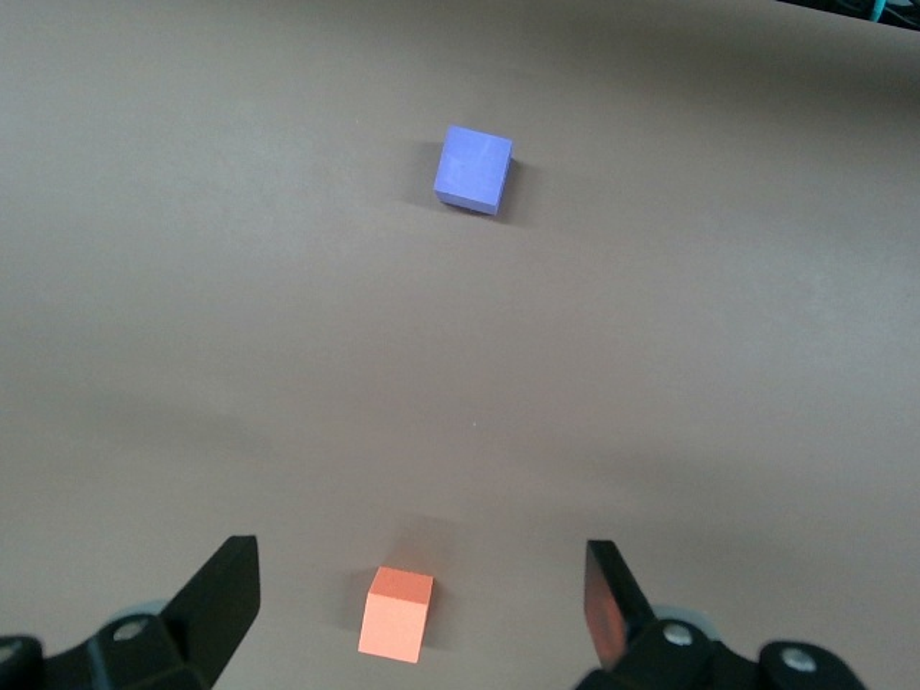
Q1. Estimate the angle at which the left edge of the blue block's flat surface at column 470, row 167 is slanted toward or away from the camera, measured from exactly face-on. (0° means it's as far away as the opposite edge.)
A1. 1 deg away

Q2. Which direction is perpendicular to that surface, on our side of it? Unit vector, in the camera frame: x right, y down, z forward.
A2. x=-0.04, y=0.16, z=-0.99

